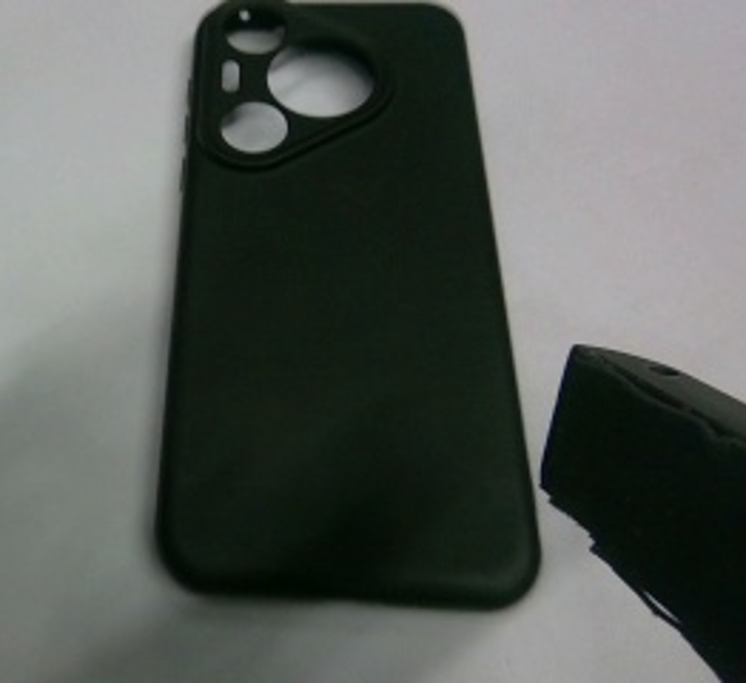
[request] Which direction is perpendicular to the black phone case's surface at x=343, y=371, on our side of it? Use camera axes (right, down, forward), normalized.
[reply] x=0.21, y=-0.37, z=-0.90
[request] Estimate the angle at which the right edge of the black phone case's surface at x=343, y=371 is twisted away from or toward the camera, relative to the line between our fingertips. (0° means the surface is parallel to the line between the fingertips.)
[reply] toward by 4°
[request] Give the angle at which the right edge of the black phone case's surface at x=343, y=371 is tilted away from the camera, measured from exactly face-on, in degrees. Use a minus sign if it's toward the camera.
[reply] 11
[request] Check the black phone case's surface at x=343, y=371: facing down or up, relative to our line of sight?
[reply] up
